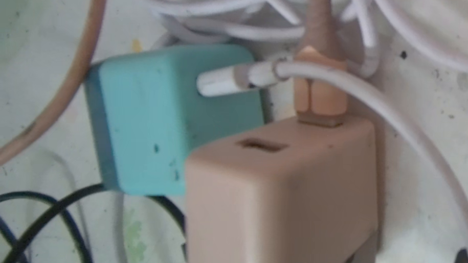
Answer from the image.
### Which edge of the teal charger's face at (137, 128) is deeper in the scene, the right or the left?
Left

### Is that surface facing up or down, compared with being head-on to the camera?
Down

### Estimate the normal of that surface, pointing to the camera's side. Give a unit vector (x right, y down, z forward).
x=-0.78, y=0.19, z=-0.60

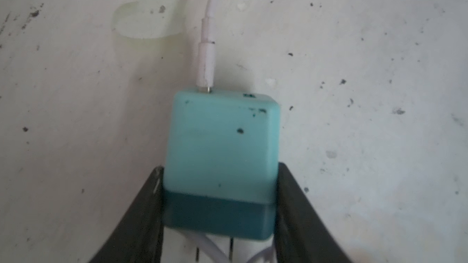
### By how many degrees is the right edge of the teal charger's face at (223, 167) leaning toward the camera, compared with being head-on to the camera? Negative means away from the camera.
2

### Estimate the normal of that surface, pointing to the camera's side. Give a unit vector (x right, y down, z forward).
x=0.01, y=0.18, z=-0.98

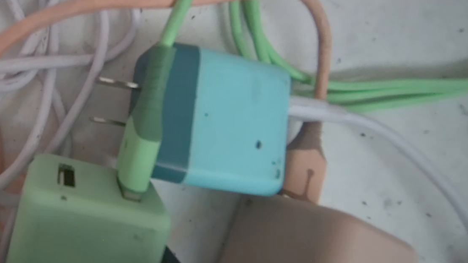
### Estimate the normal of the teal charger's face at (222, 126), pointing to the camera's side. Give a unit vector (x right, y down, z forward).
x=0.57, y=-0.02, z=-0.82

